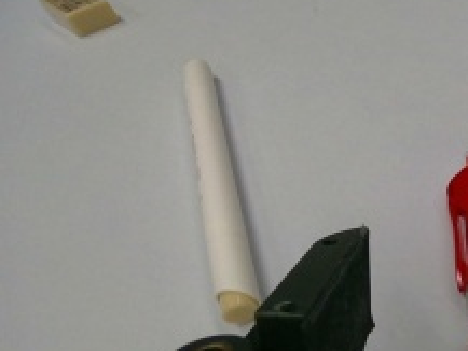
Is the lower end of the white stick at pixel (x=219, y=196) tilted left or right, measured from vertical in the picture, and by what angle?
right by 10 degrees
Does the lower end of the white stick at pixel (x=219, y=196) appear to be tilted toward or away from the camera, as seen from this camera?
toward
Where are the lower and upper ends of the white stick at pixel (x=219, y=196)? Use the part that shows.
(x=241, y=324) and (x=196, y=61)
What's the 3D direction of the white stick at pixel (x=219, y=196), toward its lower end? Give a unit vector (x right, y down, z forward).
[0.10, 0.62, -0.78]
